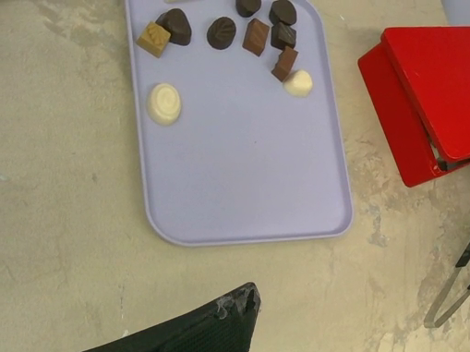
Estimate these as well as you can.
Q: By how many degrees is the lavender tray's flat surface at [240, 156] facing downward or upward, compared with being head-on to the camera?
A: 22° up.
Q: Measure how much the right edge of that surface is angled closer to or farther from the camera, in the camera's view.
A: 25° farther.
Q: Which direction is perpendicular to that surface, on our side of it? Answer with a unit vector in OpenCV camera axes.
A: (0.38, -0.30, -0.87)
